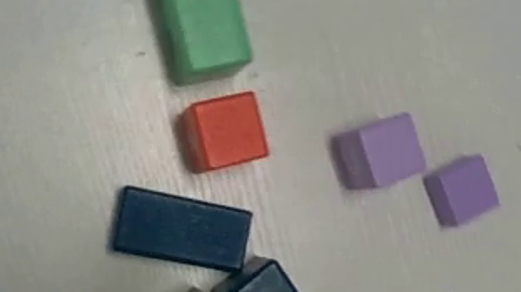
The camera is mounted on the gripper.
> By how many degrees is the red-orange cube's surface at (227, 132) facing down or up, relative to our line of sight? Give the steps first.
Normal (right, down, forward): (0.29, -0.10, -0.95)
Result: up by 7 deg
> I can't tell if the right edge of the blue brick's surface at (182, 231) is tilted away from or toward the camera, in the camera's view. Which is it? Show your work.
Normal (right, down, forward): (0.27, -0.11, -0.96)
Result: away from the camera
